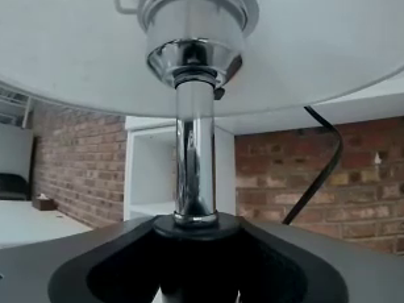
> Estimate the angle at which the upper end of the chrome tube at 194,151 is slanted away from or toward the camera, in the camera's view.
Away by 2 degrees.
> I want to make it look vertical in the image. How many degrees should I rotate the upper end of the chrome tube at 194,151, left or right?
0 degrees.
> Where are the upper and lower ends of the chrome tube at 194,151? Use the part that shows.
194,79 and 195,227
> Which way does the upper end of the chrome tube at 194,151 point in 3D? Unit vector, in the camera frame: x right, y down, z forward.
(-0.01, -1.00, 0.03)
